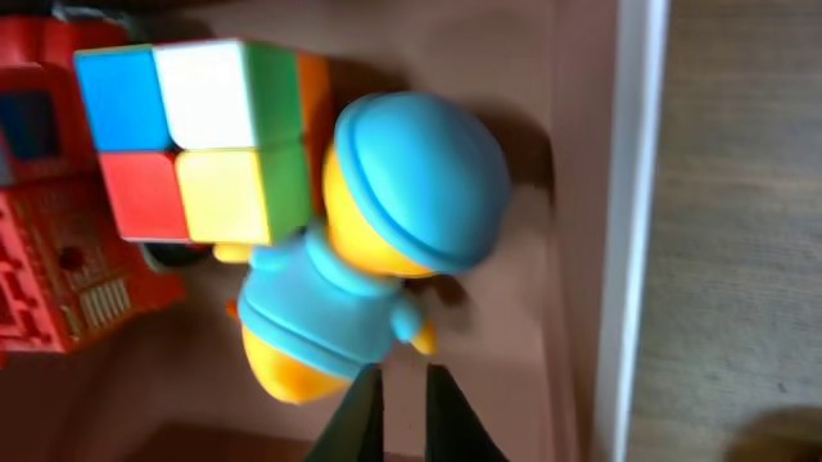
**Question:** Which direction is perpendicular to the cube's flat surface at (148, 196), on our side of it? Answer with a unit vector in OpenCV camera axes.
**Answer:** x=-0.19, y=0.30, z=-0.94

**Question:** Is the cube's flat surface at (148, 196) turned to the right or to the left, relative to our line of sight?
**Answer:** Left.

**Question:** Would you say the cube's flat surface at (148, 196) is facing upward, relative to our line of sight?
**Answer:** No.

